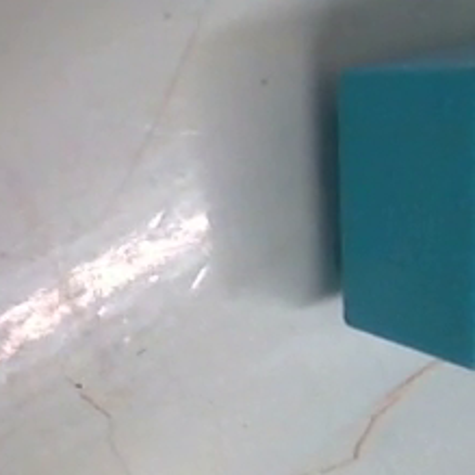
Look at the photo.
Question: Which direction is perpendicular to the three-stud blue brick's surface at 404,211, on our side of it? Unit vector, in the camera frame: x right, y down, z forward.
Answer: [-0.84, 0.17, -0.51]

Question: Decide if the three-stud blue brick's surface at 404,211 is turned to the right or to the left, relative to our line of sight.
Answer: left

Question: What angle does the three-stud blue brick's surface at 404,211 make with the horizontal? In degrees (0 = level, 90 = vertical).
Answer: 88 degrees

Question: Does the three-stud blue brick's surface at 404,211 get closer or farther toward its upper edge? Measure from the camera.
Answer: closer

